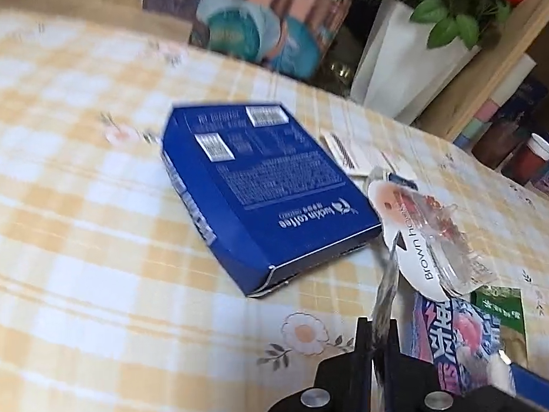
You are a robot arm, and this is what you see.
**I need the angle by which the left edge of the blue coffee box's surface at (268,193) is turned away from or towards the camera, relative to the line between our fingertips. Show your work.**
Normal (right, down, forward): x=0.32, y=-0.69, z=-0.65
Line between the fingertips: x=0.97, y=0.00, z=-0.26
Result: towards by 29°

